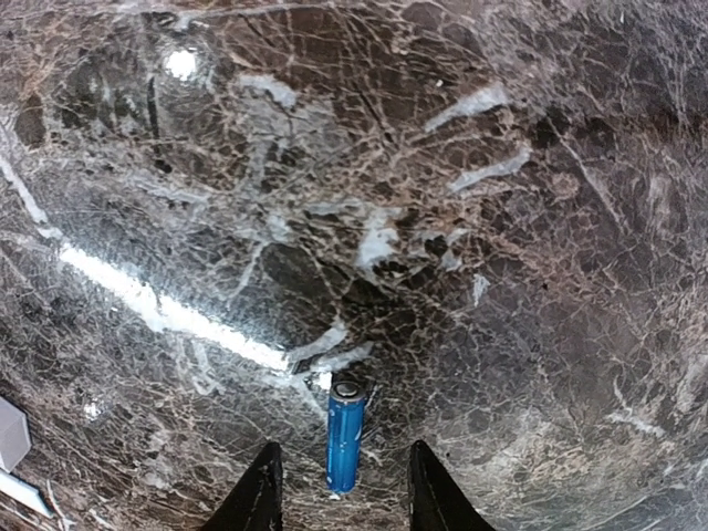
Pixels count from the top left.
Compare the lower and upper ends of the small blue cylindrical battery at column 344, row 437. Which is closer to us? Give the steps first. Ends: upper column 349, row 381; lower column 338, row 493
Axis, lower to upper (right, down, forward): (0.08, -0.96, -0.28)
Result: the upper end
